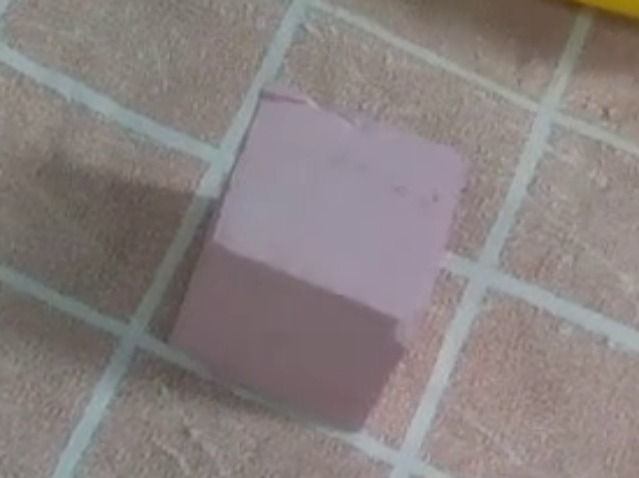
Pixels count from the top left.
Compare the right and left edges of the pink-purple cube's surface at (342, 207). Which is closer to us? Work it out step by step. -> Normal (right, down, forward): (0.27, -0.54, -0.80)
Result: left
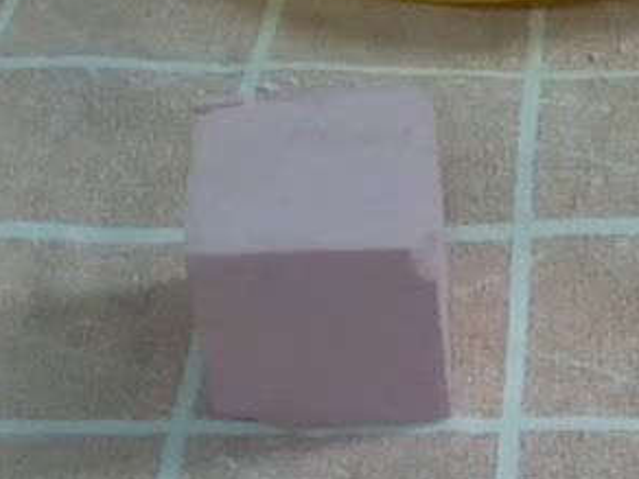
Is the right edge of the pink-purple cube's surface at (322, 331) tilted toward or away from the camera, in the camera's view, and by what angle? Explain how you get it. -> Normal (right, down, forward): (-0.08, 0.69, -0.72)
Result: 7 degrees toward
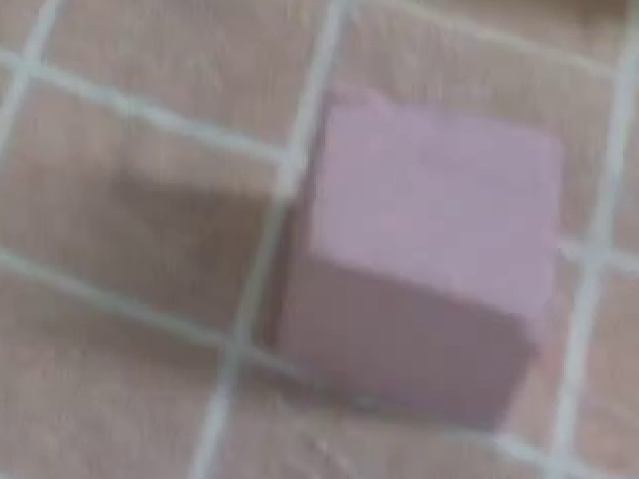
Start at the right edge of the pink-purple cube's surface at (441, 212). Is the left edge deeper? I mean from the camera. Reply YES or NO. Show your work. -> Normal (right, down, forward): (0.18, -0.54, -0.82)
Result: NO
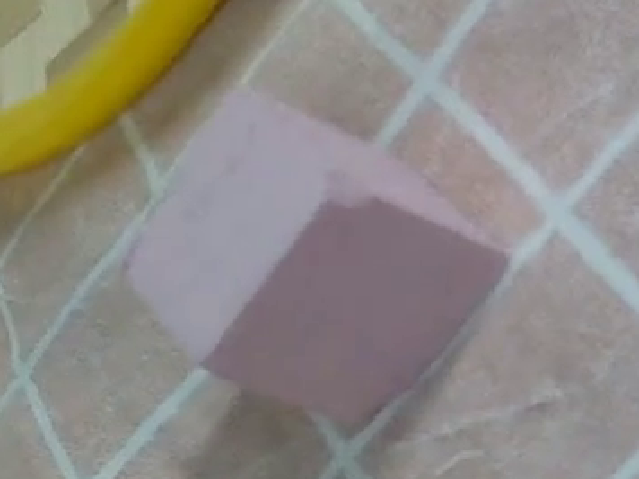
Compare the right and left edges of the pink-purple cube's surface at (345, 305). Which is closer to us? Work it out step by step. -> Normal (right, down, forward): (0.42, 0.50, -0.76)
Result: left
